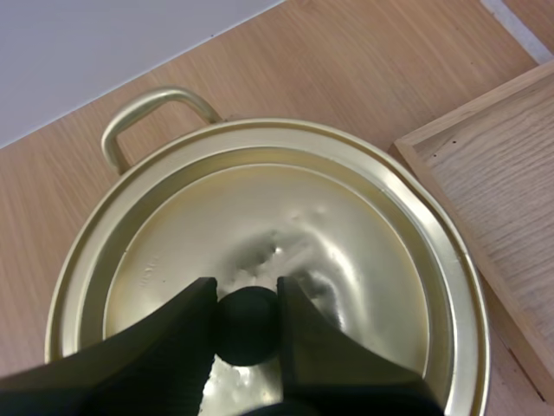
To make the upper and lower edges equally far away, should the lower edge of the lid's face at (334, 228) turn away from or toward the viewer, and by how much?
turn it 6° away from the viewer
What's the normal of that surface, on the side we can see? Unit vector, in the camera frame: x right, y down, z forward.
(-0.10, -0.17, -0.98)
